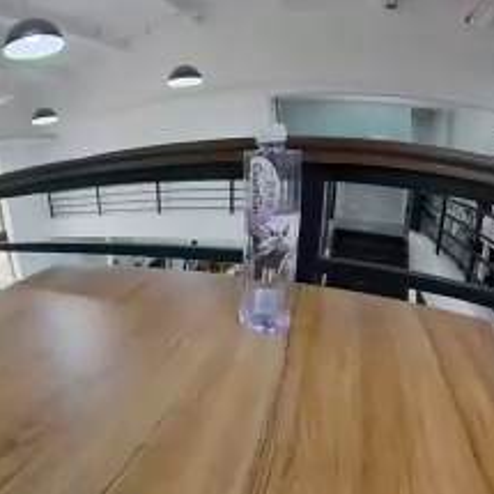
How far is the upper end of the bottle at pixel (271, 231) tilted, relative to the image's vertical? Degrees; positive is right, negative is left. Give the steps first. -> Ends: upper (273, 125); lower (263, 332)
Result: 3
